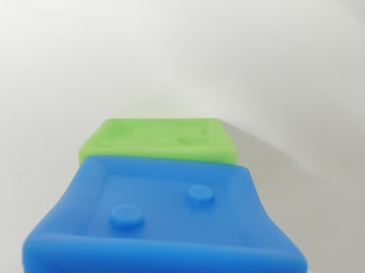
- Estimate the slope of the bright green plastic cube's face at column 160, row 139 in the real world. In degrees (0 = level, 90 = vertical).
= 88 deg
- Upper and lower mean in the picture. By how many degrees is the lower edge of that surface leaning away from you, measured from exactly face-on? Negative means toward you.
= -73
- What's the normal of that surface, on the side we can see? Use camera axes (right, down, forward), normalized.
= [0.02, -0.96, -0.28]
